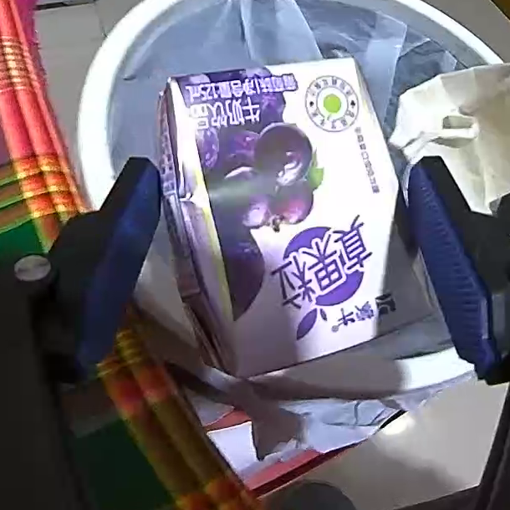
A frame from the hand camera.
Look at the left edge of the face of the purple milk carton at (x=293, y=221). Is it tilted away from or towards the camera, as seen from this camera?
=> towards
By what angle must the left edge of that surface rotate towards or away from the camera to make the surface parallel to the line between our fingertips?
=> turn it away from the camera by 12 degrees
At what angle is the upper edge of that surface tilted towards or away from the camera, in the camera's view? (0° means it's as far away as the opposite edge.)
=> towards by 1 degree
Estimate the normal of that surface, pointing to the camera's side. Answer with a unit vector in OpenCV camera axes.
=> (0.17, 0.08, -0.98)
